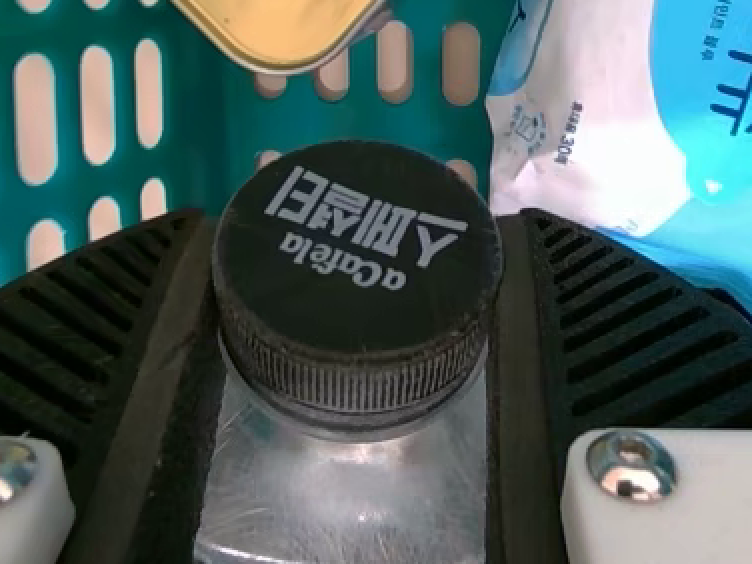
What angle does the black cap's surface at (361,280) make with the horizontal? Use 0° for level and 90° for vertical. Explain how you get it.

Normal (right, down, forward): [0.01, -0.53, -0.85]
Up: [-0.16, 0.37, -0.91]
Result: 55 deg.

